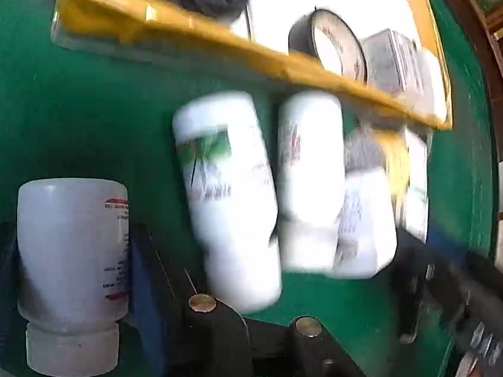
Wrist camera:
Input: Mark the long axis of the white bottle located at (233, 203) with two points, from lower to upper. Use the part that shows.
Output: (247, 312) and (209, 96)
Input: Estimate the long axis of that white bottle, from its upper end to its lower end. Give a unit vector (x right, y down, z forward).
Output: (0.20, 0.97, 0.09)
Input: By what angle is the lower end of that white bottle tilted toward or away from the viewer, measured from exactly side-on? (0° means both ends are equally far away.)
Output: 8 deg away
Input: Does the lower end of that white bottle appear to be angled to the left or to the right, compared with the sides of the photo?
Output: right
